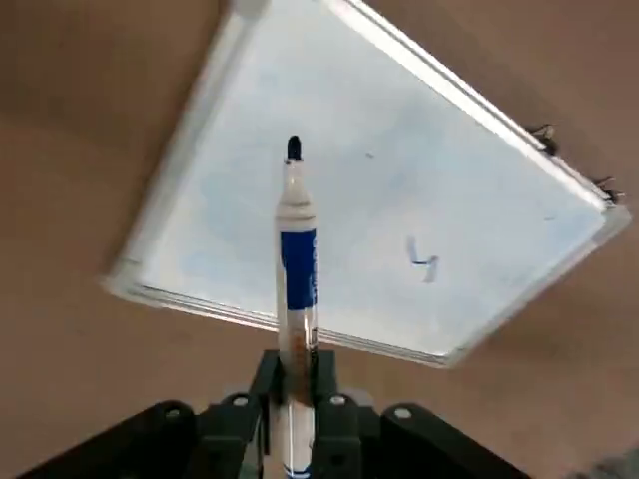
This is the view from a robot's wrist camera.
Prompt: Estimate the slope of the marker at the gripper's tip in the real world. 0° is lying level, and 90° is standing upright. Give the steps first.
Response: Ends: upper (294, 136); lower (300, 478)
Axis, lower to upper (right, down, forward): x=0.00, y=-0.98, z=-0.22
Up: x=0.19, y=0.62, z=-0.76
Result: 26°

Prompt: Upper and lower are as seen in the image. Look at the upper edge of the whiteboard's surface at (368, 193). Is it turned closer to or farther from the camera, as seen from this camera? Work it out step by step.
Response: Normal (right, down, forward): x=0.20, y=0.62, z=-0.76
Result: closer

